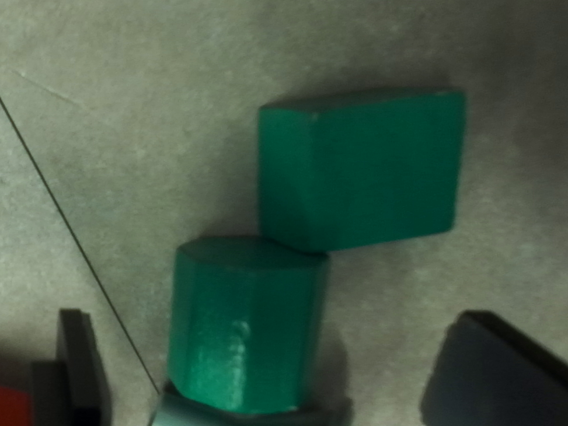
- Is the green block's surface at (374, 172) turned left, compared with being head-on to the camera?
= no
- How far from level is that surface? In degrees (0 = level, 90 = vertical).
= 1 deg
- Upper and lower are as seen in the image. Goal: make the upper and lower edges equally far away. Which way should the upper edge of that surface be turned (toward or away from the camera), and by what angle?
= turn it 9 deg away from the camera
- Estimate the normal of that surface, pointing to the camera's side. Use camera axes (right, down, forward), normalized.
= x=0.45, y=0.18, z=-0.87
